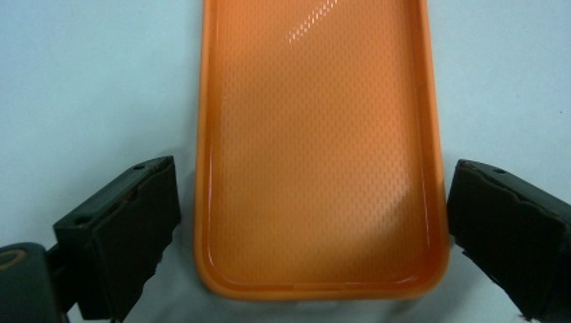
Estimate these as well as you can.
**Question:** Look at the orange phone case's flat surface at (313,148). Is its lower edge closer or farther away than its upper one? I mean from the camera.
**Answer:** closer

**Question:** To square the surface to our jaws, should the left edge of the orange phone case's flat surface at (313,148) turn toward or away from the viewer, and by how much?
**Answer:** 0 degrees

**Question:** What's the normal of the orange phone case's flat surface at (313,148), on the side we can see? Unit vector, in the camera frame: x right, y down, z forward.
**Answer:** (0.01, -0.18, -0.98)

